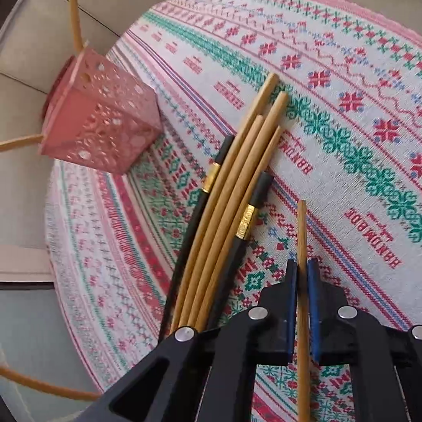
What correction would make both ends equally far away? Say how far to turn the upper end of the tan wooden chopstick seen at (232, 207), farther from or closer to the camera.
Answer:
turn it farther from the camera by 9 deg
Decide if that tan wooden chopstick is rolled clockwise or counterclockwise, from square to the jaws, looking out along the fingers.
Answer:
CW
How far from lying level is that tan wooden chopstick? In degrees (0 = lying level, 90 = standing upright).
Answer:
0 deg
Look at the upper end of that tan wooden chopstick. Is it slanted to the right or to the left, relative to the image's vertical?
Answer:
right
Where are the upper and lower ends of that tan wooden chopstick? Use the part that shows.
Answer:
(286, 93) and (189, 325)
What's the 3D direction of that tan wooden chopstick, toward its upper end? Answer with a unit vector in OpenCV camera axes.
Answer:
[0.37, -0.91, -0.16]
